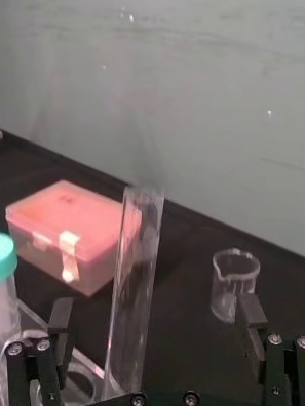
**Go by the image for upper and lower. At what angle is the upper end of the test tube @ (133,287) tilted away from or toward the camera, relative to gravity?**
away by 17°

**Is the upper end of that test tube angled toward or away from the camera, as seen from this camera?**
toward

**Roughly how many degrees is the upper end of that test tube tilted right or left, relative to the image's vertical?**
right by 6°

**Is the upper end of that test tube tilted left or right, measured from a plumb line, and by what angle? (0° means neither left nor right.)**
right by 7°

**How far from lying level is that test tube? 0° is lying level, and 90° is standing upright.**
72°

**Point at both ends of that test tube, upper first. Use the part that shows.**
(144,187) and (120,401)

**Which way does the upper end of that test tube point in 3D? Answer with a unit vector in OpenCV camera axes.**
(0.11, -0.97, -0.23)

